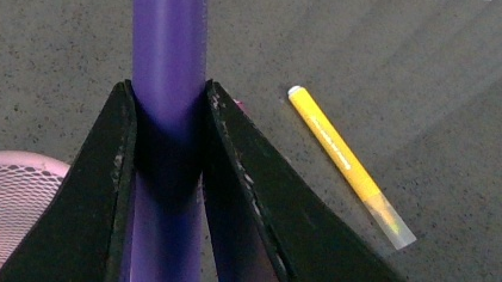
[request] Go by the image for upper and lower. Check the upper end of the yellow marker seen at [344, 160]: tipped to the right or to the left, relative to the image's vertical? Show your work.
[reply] Ends: upper [292, 87]; lower [406, 245]
Result: Left.
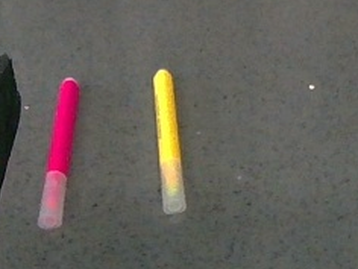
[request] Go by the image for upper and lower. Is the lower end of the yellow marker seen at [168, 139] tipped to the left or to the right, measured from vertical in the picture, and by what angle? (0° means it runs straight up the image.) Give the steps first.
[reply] Ends: lower [175, 213]; upper [161, 70]
Result: Right by 5 deg.
